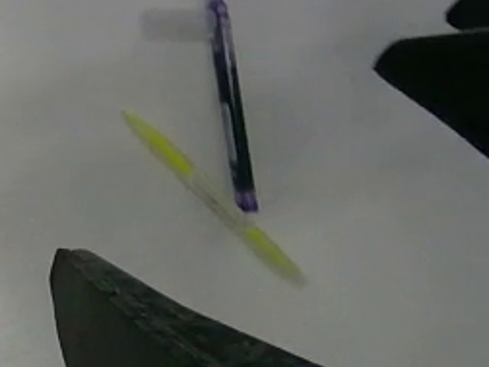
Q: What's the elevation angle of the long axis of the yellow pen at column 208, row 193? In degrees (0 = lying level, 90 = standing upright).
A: 0 degrees
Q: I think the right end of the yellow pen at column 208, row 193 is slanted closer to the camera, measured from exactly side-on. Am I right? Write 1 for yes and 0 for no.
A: 0
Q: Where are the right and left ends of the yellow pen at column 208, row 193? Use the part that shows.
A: column 300, row 283 and column 124, row 110
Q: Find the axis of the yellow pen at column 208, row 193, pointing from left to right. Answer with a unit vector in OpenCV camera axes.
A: [0.55, 0.60, 0.58]
